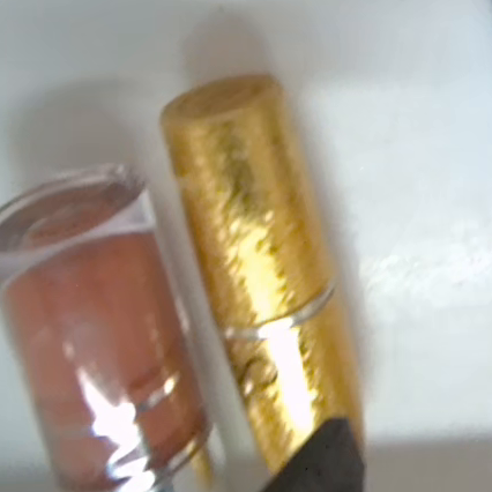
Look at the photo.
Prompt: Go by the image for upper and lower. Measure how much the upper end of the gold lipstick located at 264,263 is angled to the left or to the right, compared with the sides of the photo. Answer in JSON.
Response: {"direction": "left", "degrees": 15}

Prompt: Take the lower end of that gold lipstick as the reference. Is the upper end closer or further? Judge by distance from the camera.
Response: closer

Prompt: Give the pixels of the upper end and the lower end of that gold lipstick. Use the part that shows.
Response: 214,81 and 316,457

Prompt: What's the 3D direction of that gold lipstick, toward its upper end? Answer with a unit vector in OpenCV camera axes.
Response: [-0.29, -0.87, -0.40]

